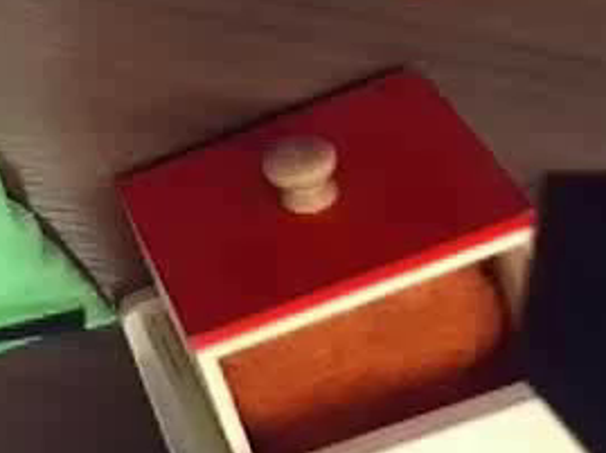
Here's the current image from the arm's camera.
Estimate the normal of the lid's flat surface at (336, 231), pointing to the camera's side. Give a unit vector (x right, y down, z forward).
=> [-0.21, -0.69, -0.69]
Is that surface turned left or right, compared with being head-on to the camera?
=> Left.
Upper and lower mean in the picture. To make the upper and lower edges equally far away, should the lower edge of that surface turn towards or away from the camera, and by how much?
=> Turn it 45 deg away from the camera.
